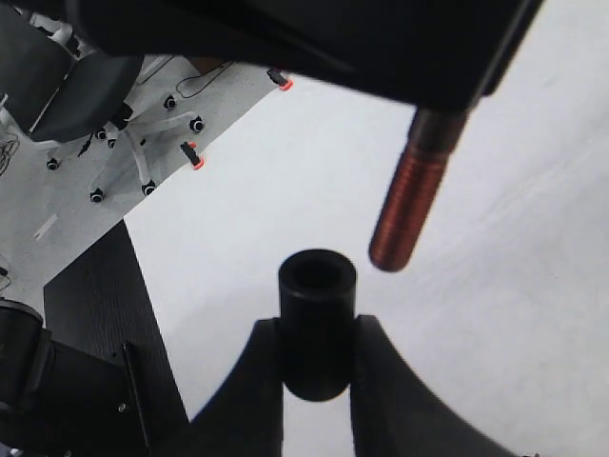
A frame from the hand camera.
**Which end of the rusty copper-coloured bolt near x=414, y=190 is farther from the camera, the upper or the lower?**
the lower end

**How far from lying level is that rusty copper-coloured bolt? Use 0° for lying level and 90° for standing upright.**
47 deg

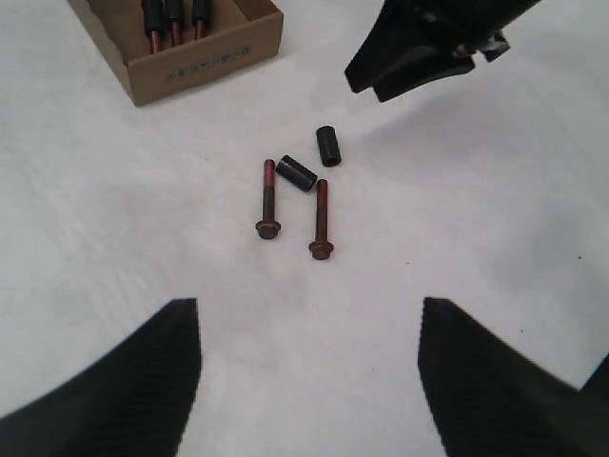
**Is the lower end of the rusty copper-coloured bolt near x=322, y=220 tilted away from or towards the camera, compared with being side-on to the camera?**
towards

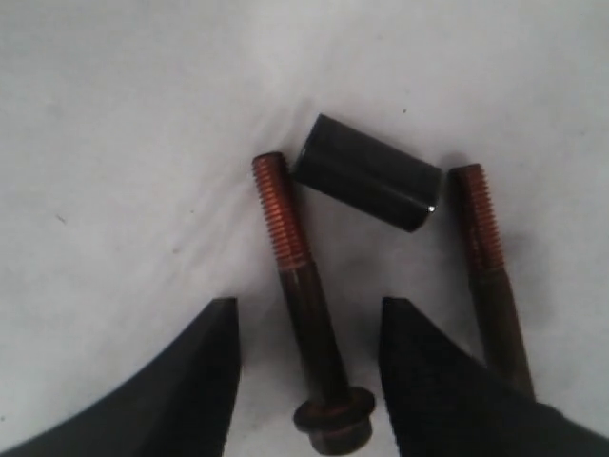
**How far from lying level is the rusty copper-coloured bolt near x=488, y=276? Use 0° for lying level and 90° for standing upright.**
3 deg

